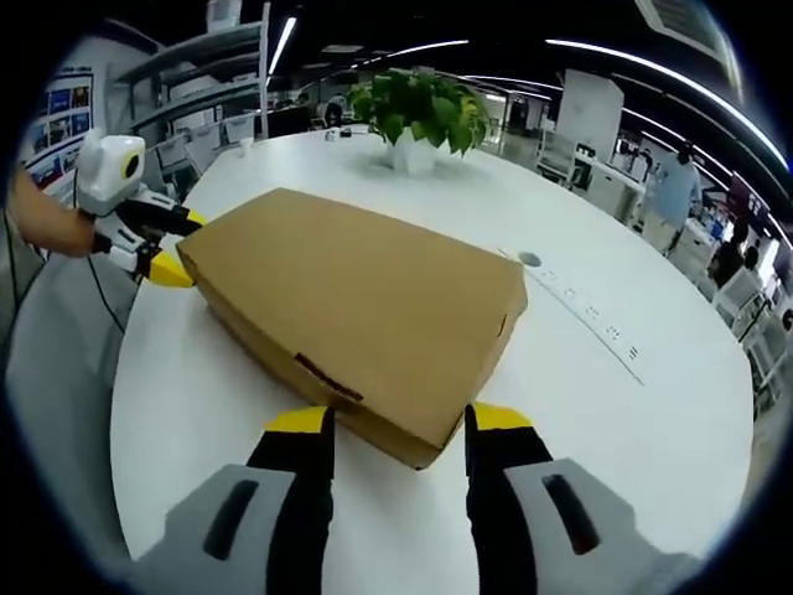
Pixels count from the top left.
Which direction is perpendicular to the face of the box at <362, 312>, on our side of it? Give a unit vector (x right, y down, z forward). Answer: [0.03, -0.72, -0.69]
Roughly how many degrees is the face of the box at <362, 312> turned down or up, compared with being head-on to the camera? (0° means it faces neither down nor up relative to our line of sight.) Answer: Up by 43°.
